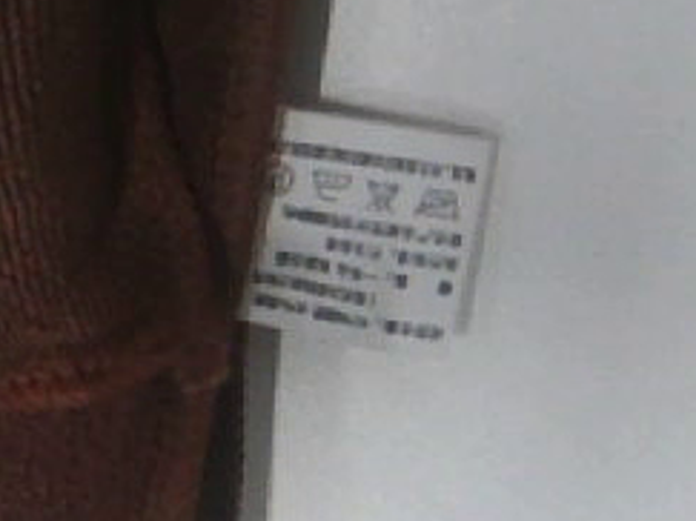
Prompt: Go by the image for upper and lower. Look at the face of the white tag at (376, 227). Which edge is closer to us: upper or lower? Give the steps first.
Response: Normal (right, down, forward): (-0.28, 0.25, -0.93)
Result: upper

